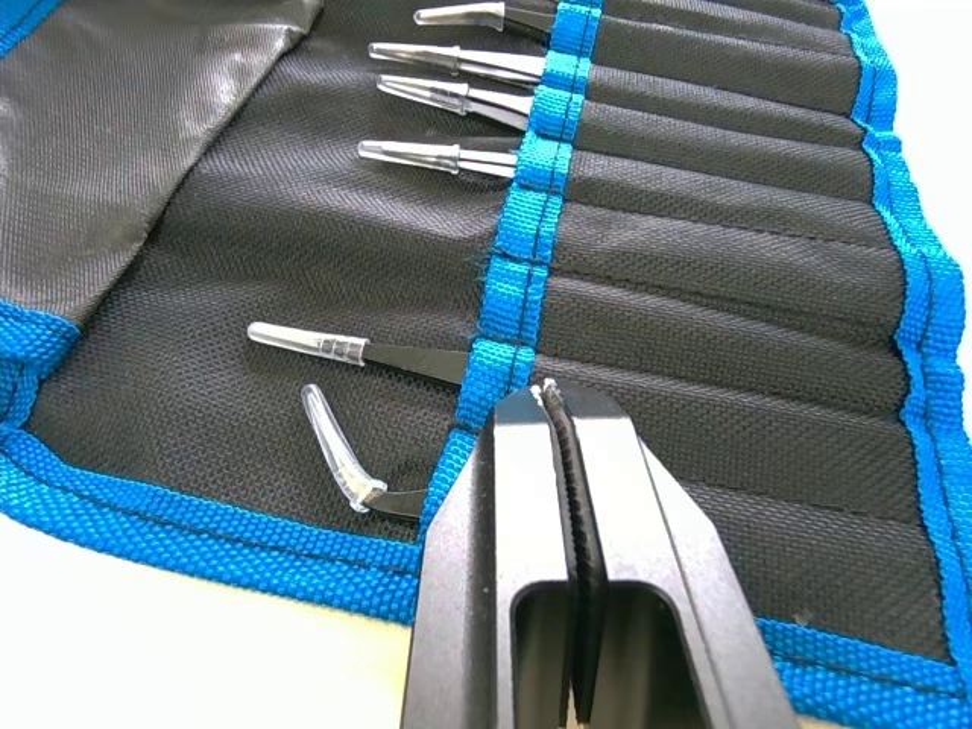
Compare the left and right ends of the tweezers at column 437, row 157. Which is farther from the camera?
left
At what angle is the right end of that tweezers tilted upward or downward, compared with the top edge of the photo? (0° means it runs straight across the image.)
6 degrees down
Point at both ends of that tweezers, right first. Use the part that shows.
column 516, row 165 and column 357, row 148
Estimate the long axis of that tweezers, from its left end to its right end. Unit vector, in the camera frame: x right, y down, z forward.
[0.98, 0.16, -0.14]
